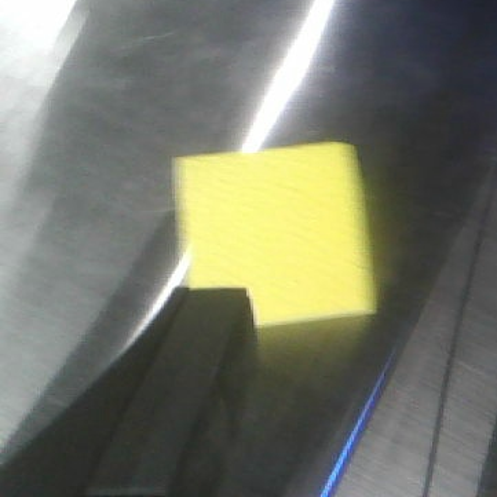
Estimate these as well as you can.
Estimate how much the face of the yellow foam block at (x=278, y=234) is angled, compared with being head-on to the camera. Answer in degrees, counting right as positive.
-7
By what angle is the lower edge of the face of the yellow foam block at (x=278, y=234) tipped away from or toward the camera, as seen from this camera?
10° toward the camera
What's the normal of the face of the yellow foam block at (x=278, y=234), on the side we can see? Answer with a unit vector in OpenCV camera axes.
[-0.16, -0.16, -0.97]
